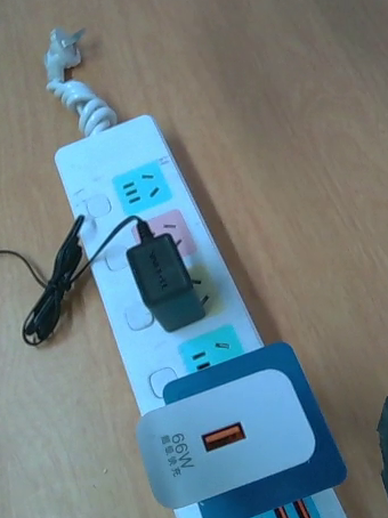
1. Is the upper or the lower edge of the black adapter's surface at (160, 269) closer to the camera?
The lower edge
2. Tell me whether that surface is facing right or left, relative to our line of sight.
Left
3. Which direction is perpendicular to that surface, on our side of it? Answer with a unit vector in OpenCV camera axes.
[-0.13, -0.39, -0.91]
